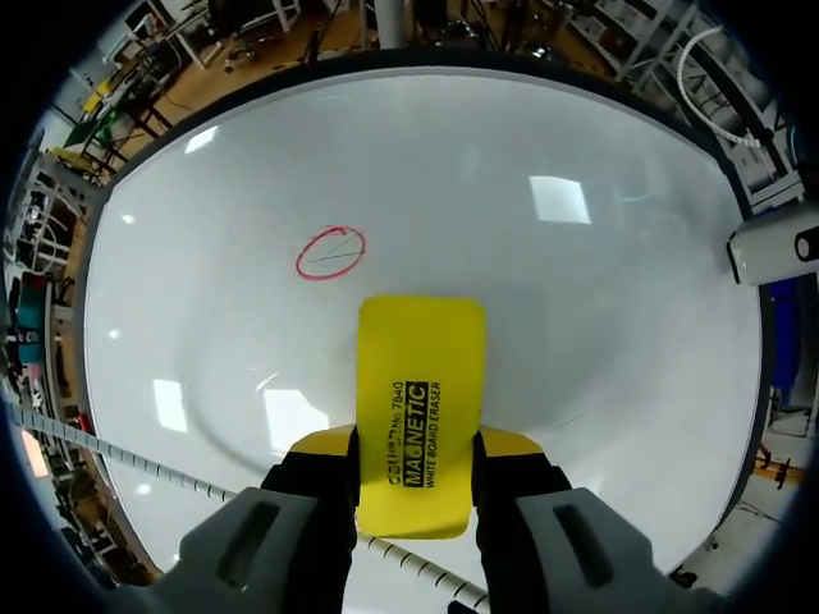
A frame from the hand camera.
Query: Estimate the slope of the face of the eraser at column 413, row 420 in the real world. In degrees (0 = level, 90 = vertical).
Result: 3 degrees.
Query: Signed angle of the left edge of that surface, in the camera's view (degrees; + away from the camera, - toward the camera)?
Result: -1
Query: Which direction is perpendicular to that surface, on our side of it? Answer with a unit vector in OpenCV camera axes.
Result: [0.00, -0.15, -0.99]
